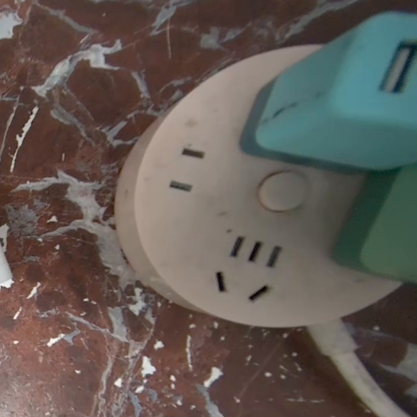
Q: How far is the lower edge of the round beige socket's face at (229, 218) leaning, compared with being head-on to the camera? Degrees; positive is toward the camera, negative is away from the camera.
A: 3
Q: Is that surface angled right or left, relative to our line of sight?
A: Right.
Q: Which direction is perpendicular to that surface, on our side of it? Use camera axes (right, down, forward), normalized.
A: [0.40, -0.07, -0.91]
